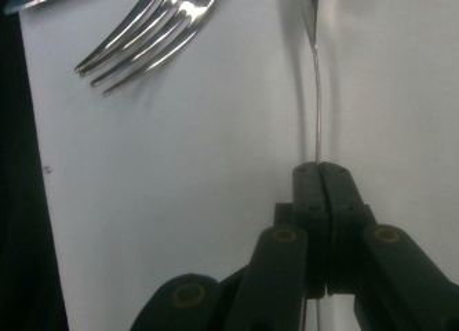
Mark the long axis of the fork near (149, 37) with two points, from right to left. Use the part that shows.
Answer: (218, 12) and (71, 66)
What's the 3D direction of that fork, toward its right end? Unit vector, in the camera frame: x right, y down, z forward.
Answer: [0.92, -0.35, -0.18]
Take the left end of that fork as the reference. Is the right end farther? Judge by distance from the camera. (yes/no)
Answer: No.
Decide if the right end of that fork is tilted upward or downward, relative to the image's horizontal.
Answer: Up.
